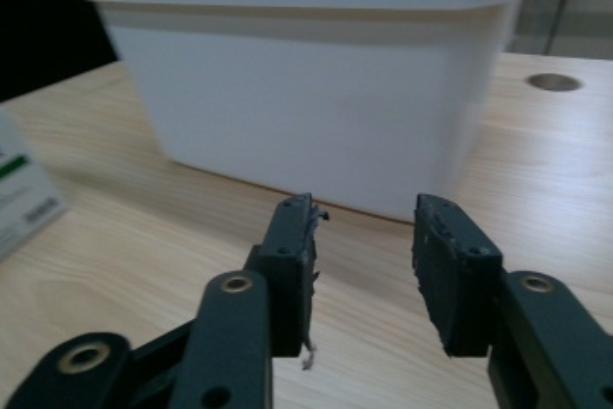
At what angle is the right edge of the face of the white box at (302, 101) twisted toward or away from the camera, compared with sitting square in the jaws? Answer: Toward the camera by 26 degrees.
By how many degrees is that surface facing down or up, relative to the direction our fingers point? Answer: Down by 26 degrees.
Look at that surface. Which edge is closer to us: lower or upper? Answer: The upper edge.
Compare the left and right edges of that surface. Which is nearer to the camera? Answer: The right edge.
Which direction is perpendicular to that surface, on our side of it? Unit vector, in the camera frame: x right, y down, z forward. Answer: [-0.49, 0.62, -0.62]
